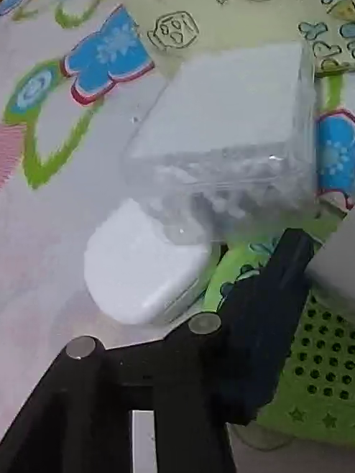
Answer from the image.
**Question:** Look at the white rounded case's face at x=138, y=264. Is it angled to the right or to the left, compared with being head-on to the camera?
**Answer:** Left.

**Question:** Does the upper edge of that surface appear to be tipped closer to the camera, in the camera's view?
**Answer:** No.

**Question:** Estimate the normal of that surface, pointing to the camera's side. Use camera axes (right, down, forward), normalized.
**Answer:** (-0.40, -0.44, -0.81)

